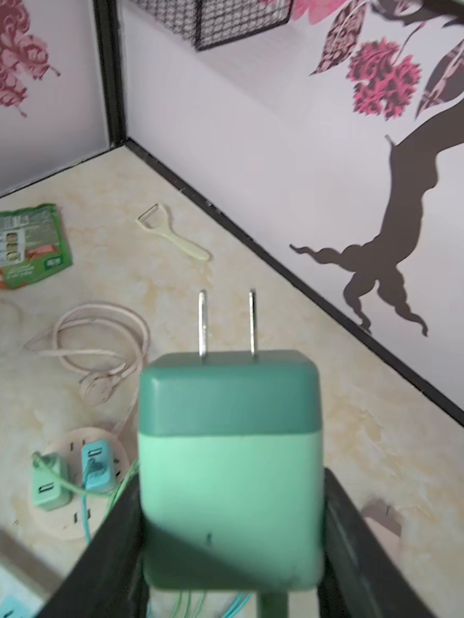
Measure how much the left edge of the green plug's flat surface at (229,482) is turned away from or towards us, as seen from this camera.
Away from us by 2 degrees.
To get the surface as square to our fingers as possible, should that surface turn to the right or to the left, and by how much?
Turn it to the right by 2 degrees.
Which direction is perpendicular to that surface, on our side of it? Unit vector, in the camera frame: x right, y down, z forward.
(-0.03, 0.05, -1.00)
